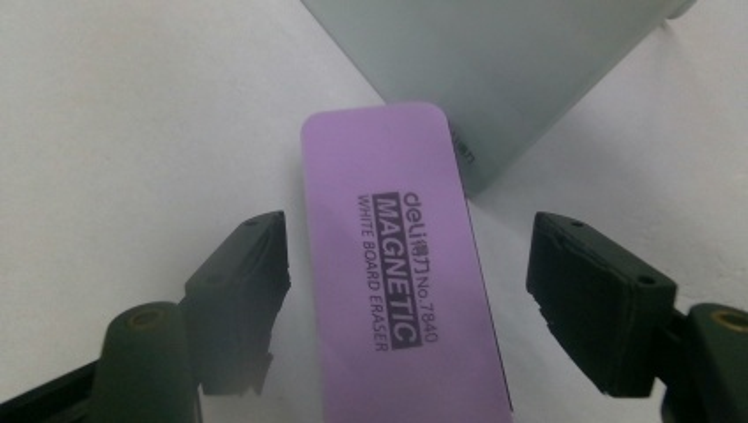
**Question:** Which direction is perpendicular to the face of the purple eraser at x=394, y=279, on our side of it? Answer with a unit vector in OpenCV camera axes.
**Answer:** (0.01, -0.32, -0.95)

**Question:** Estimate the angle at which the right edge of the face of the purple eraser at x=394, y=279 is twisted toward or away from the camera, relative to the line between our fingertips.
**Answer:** 0°

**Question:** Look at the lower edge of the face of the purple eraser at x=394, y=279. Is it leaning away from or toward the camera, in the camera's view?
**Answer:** toward

